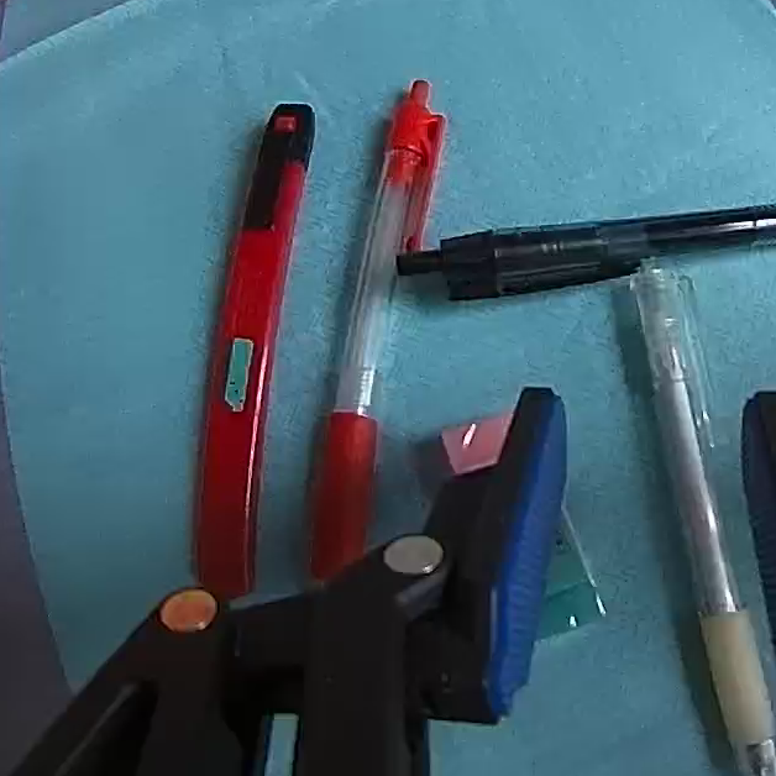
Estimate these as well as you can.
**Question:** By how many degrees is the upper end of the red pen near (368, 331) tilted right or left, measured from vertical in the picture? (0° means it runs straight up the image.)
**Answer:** right by 11 degrees

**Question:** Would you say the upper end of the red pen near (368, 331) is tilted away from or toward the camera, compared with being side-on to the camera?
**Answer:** away from the camera

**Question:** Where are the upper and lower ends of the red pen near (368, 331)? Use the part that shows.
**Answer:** (429, 82) and (329, 582)

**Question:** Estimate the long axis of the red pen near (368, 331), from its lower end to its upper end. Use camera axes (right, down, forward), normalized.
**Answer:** [0.18, -0.96, 0.23]

